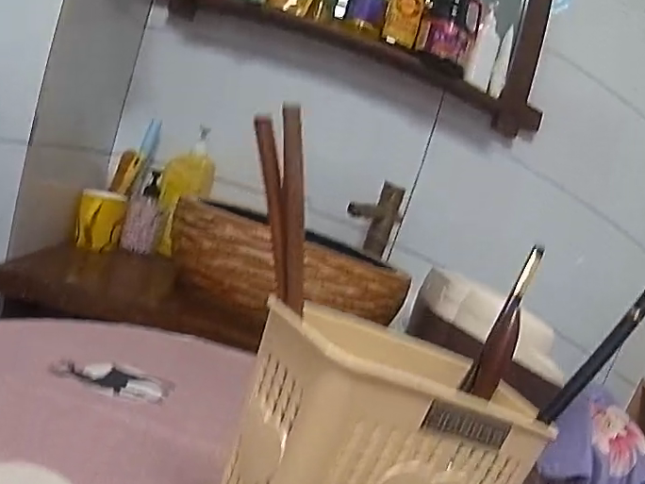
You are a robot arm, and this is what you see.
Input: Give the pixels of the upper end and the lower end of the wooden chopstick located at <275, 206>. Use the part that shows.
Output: <262, 114> and <283, 299>
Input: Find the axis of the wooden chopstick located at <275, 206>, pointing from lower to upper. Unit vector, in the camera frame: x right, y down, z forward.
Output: (-0.05, -1.00, -0.01)
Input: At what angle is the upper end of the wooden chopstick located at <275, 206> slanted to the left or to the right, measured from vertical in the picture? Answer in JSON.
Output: {"direction": "left", "degrees": 7}
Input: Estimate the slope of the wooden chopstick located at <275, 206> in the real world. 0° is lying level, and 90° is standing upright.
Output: 67 degrees
